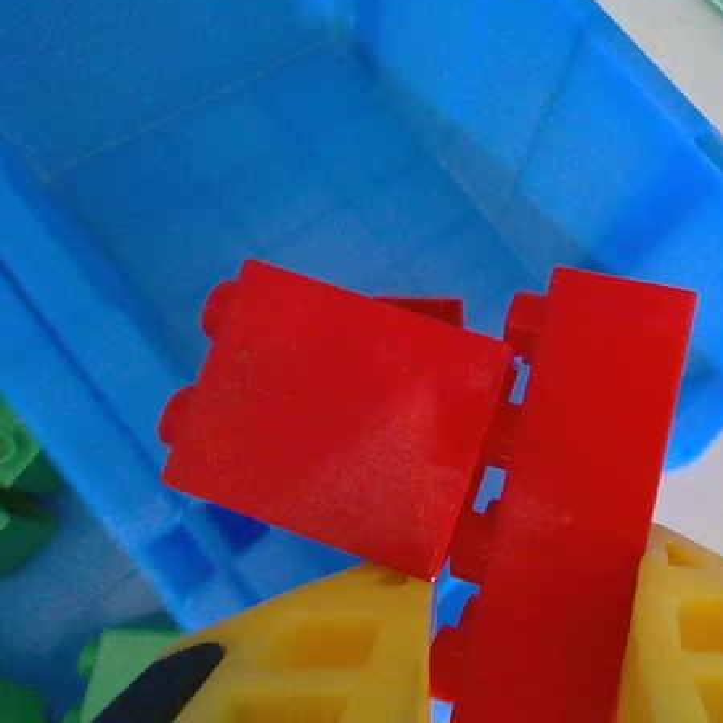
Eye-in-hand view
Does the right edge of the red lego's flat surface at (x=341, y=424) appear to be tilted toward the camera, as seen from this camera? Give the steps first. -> Normal (right, down, forward): x=-0.25, y=-0.08, z=-0.97
Result: Yes.
